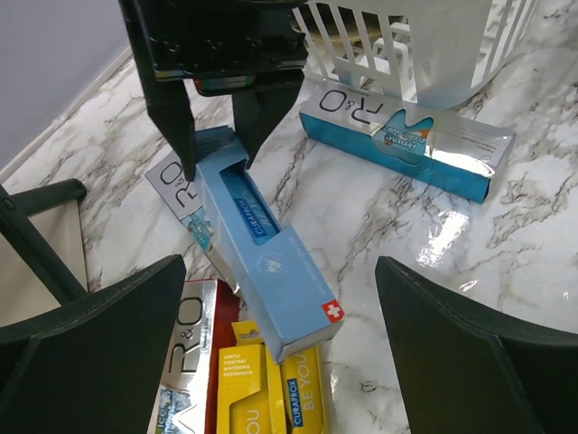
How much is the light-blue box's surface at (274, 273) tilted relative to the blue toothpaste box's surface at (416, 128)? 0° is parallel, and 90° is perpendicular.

28 degrees.

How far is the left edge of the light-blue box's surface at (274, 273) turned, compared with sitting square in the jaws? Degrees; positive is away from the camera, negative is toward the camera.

-6

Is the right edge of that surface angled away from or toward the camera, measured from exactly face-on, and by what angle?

Away from the camera by 4 degrees.

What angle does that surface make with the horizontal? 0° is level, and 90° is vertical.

27 degrees.

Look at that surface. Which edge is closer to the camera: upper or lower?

The lower edge.

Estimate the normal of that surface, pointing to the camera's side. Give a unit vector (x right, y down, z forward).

x=0.10, y=-0.62, z=-0.78

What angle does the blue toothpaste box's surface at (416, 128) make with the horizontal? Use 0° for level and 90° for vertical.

1 degree.

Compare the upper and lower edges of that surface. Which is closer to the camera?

The lower edge.

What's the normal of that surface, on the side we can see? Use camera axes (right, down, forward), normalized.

x=-0.32, y=-0.40, z=-0.86

